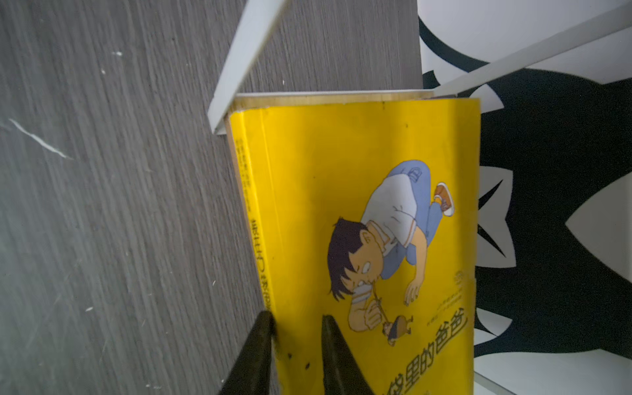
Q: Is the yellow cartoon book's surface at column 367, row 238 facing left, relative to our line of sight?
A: no
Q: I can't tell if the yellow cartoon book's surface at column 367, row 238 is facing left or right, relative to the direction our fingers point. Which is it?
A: right
